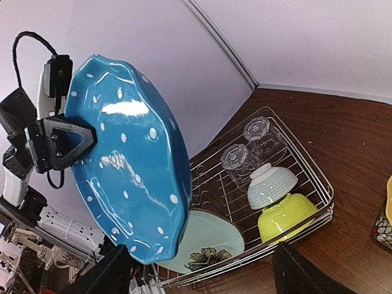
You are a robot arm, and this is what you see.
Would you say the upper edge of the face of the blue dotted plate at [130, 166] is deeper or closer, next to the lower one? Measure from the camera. closer
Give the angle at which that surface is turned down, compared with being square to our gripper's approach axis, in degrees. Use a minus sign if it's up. -8
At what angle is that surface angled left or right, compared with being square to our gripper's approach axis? 36° left
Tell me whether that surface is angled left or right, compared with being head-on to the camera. left
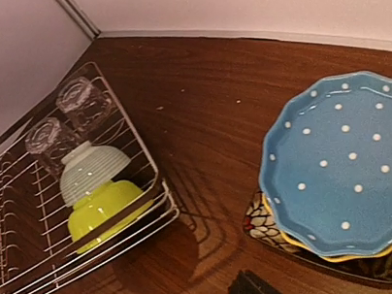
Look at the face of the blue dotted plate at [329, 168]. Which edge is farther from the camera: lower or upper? upper
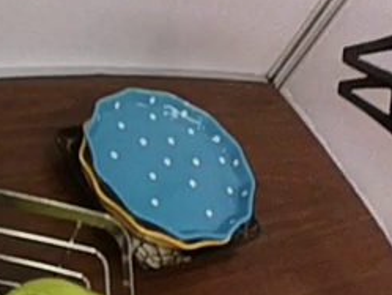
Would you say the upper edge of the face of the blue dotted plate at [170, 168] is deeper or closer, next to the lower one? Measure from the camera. deeper
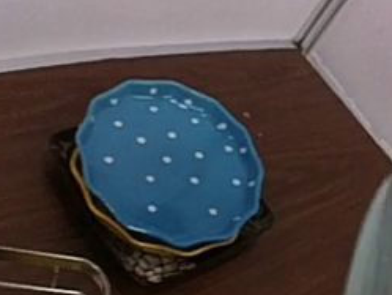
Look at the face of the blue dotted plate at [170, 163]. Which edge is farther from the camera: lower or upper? upper
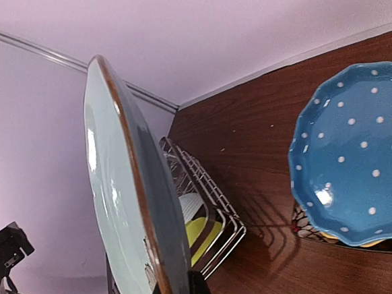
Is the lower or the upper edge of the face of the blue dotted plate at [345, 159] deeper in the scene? upper
